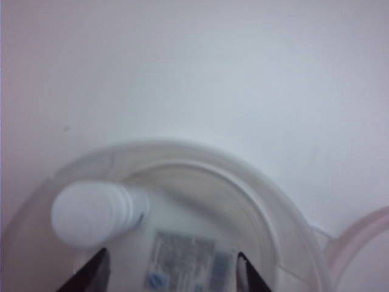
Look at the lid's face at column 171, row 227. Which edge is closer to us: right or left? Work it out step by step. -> Normal (right, down, forward): x=-0.10, y=-0.10, z=-0.99
Result: The right edge.
